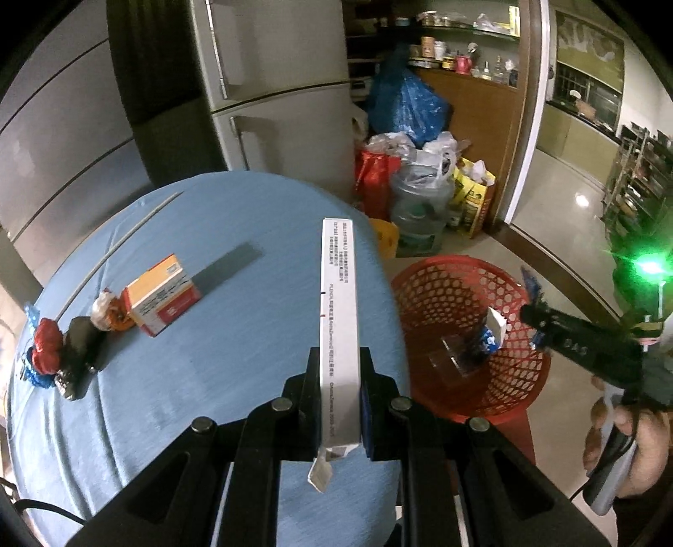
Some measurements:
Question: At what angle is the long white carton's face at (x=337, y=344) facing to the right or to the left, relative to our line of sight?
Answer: 5° to the right

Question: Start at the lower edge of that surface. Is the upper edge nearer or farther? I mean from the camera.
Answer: Farther

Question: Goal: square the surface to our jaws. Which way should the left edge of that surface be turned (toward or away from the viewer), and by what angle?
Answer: Turn it 3° away from the viewer

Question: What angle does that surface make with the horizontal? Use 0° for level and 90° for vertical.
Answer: 16°

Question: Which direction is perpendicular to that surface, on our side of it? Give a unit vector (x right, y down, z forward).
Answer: (0.07, -0.49, -0.87)

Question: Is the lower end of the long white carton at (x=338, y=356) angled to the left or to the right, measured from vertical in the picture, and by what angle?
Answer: 1° to the left

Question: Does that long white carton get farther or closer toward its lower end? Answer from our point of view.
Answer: Closer

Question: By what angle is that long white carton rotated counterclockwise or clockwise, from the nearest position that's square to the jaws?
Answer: 1° clockwise

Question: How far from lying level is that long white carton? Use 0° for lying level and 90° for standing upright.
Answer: 14°

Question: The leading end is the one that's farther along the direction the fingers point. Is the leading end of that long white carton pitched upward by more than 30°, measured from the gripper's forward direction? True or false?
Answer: True

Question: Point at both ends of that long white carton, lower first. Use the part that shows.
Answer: (x=336, y=493) and (x=340, y=217)

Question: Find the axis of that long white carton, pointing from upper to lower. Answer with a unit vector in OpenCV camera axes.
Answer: (-0.01, 0.88, -0.47)

